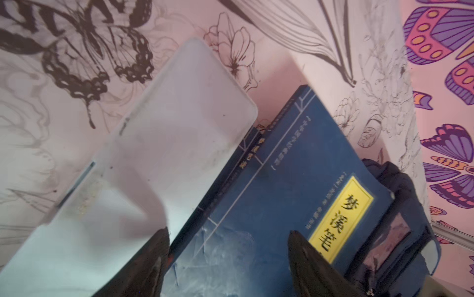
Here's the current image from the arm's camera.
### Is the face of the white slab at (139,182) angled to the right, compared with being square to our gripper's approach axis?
Yes.

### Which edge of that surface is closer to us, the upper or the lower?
The upper edge.

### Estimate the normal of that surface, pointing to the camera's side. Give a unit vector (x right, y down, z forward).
x=0.52, y=0.21, z=-0.83

